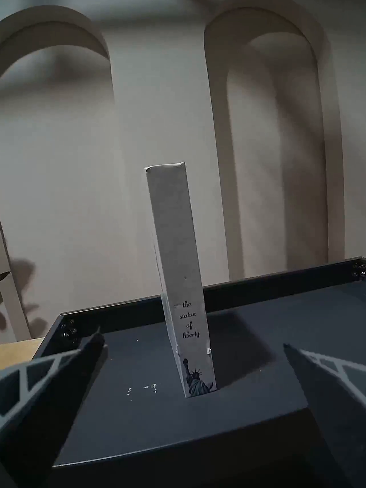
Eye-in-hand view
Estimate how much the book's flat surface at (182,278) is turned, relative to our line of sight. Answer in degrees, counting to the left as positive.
-9
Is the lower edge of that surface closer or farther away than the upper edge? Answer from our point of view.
farther away
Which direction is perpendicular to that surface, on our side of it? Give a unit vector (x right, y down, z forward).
x=0.16, y=0.15, z=-0.98
